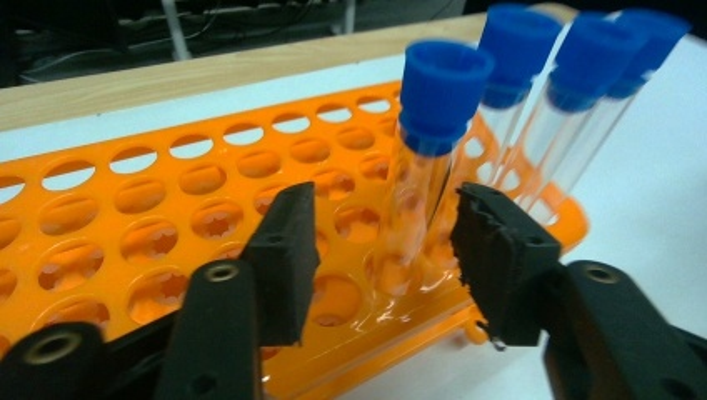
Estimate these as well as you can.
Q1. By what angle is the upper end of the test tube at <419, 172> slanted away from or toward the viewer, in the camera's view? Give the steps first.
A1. Ends: upper <456, 41>; lower <385, 293>
Axis, lower to upper (right, down, forward): [0.05, -0.64, -0.77]
Result: 51 deg toward the viewer

